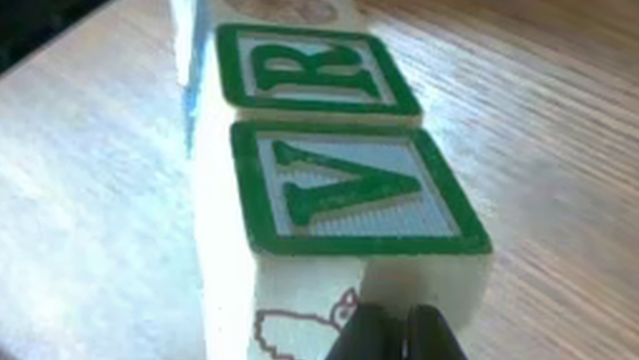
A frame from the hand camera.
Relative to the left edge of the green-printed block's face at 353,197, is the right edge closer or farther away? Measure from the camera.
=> Farther away.
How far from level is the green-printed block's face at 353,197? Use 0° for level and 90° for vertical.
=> 87°.
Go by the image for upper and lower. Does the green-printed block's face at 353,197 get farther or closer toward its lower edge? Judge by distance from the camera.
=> Closer.
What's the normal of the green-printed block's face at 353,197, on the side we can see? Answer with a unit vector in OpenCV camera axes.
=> (0.14, -0.82, -0.55)
